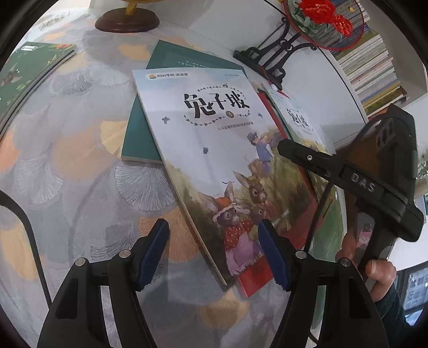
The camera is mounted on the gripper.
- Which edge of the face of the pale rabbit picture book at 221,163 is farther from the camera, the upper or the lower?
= upper
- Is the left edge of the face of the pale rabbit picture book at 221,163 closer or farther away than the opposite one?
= closer
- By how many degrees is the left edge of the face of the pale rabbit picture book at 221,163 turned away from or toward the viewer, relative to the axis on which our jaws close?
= 23° toward
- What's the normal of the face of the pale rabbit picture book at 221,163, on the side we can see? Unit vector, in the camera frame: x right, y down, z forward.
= (0.42, -0.33, -0.85)
